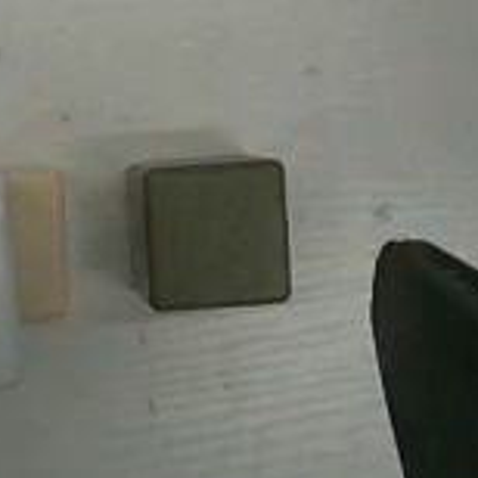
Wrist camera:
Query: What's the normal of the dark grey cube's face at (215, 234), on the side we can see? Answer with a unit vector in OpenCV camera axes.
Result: [0.17, 0.13, -0.98]
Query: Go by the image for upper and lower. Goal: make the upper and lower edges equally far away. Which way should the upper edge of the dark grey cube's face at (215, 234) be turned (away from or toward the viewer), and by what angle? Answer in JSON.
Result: {"turn": "away", "degrees": 7}
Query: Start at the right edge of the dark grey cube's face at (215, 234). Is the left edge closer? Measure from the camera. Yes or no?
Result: Yes.
